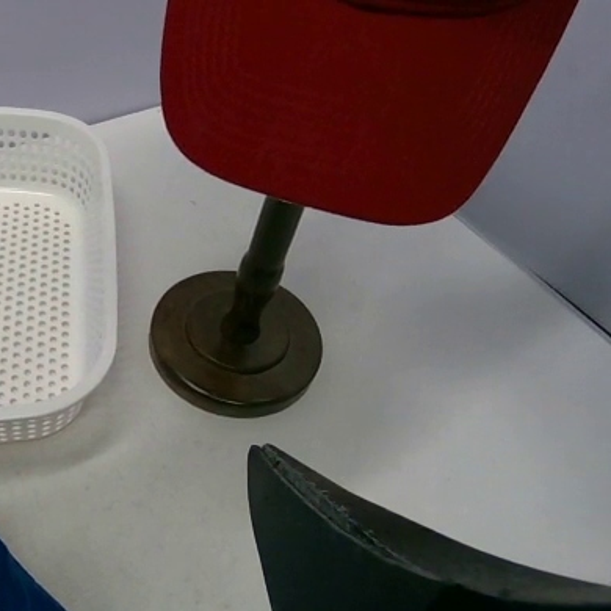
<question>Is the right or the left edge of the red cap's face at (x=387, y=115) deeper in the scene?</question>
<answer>right</answer>
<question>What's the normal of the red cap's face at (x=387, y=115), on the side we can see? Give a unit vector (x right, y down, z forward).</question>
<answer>[0.12, 0.30, -0.94]</answer>
